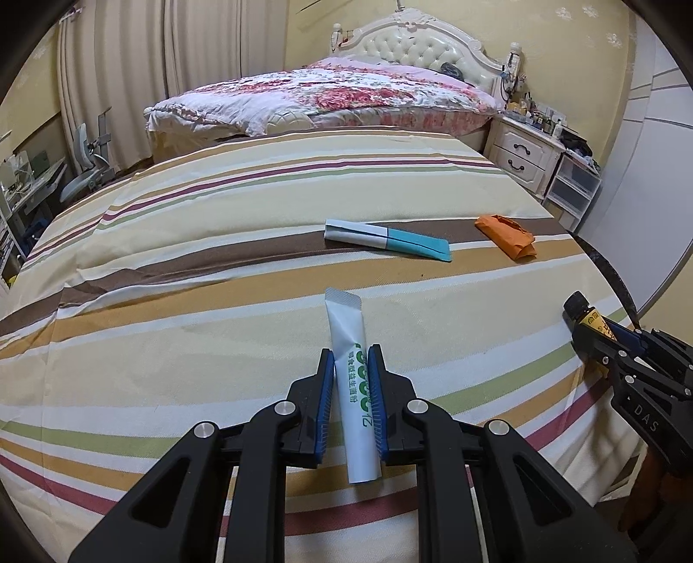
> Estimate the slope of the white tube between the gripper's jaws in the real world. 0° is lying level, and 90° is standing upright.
0°
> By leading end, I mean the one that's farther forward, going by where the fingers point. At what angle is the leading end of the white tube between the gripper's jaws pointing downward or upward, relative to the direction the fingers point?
36° up
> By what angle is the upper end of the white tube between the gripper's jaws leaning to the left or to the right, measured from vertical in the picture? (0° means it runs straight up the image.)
7° left
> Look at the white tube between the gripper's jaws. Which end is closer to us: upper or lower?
lower
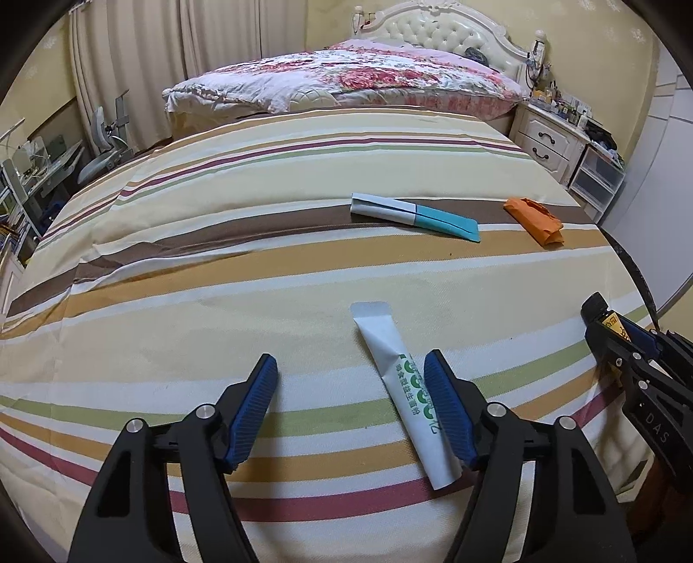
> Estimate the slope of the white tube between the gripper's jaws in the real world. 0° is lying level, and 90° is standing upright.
1°
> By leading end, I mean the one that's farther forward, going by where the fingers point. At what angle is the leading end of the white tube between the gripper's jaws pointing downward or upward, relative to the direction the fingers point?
40° up
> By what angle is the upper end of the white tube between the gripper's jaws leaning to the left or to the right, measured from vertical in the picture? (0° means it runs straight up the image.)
24° left
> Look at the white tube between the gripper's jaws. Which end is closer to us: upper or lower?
lower
